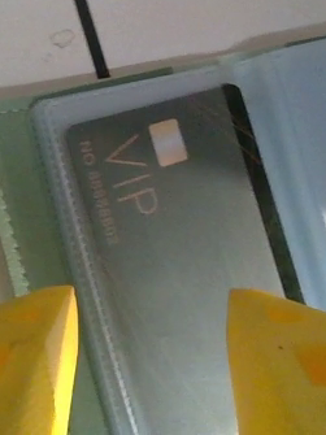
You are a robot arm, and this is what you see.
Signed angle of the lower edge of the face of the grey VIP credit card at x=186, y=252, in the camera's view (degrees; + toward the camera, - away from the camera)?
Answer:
-3
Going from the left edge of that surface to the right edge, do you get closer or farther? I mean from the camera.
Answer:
farther
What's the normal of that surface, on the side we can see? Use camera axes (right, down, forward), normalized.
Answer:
x=0.47, y=-0.01, z=-0.88
